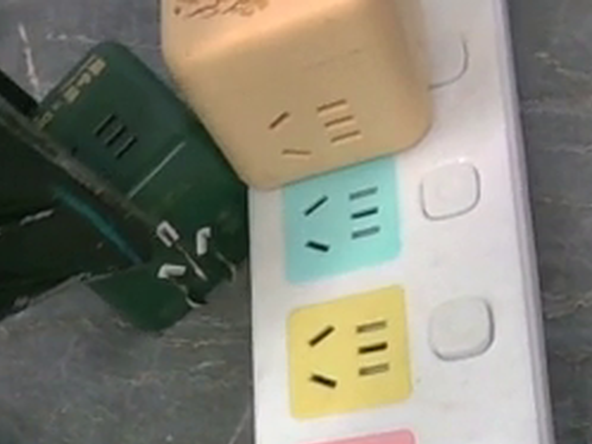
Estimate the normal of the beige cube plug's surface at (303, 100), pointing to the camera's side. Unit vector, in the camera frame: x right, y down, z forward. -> [0.08, 0.81, -0.58]
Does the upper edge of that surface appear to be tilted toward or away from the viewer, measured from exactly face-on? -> Toward the viewer.
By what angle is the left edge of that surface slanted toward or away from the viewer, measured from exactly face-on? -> 7° toward the viewer.
